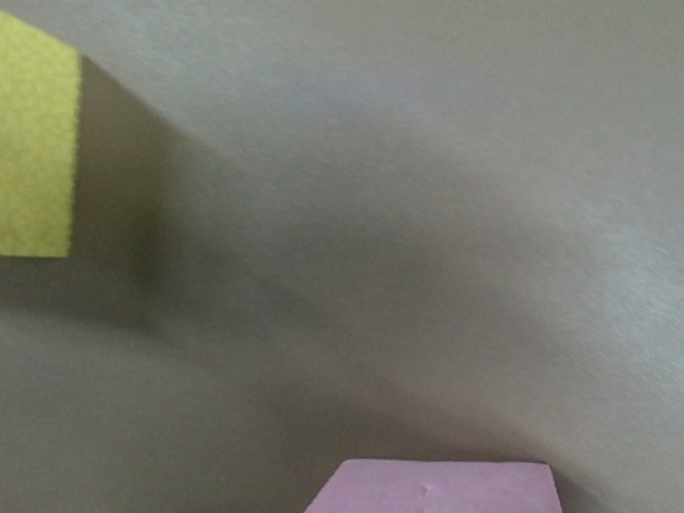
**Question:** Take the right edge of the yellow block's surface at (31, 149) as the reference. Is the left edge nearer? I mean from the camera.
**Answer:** yes

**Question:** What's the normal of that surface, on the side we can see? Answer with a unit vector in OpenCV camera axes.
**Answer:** (0.94, 0.15, -0.32)

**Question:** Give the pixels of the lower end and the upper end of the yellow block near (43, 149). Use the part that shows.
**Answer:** (35, 258) and (50, 30)

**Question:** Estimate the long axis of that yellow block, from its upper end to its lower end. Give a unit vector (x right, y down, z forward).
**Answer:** (-0.16, 0.99, 0.00)

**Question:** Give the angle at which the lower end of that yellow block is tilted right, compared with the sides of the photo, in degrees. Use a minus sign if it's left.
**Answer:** -4

